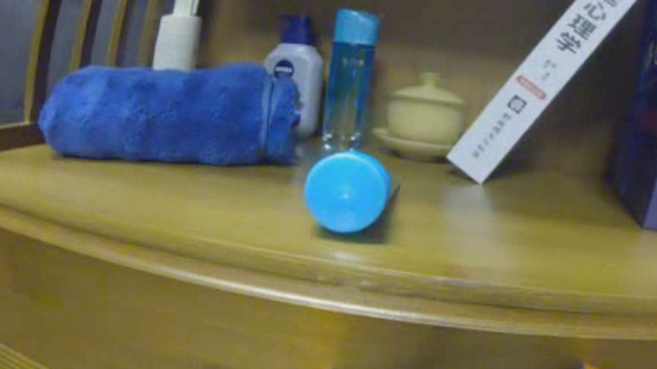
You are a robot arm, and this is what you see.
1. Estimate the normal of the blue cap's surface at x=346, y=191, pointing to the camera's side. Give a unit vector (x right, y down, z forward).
(-0.10, 0.21, -0.97)
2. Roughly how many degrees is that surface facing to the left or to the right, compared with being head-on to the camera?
Left by 4 degrees.
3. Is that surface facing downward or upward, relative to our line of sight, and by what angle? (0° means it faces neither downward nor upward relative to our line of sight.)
Down by 13 degrees.
